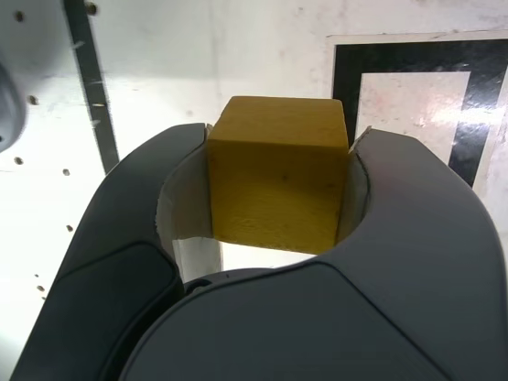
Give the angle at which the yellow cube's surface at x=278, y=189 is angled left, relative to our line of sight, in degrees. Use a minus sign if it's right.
6
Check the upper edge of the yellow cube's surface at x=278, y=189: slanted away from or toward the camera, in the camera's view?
toward
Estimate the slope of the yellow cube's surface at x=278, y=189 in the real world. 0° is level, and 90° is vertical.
3°
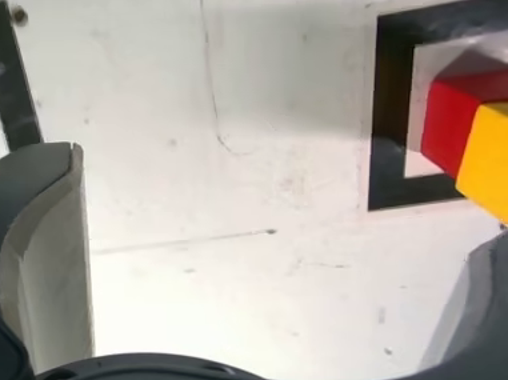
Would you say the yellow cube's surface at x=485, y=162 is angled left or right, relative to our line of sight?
left
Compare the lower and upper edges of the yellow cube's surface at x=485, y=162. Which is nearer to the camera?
upper
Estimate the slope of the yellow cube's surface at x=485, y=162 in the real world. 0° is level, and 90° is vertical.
89°
